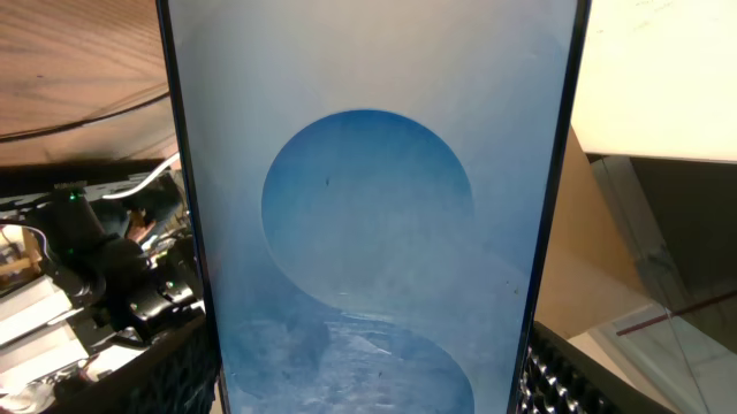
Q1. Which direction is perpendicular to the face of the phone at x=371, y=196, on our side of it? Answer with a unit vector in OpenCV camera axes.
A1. (-0.02, 0.29, -0.96)

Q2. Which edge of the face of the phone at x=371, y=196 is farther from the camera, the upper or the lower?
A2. The lower edge

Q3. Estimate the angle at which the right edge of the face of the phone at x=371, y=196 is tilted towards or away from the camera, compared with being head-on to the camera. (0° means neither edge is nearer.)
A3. Towards the camera by 1 degree

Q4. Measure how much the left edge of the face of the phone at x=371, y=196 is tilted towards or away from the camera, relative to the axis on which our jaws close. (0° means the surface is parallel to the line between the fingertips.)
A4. Away from the camera by 1 degree

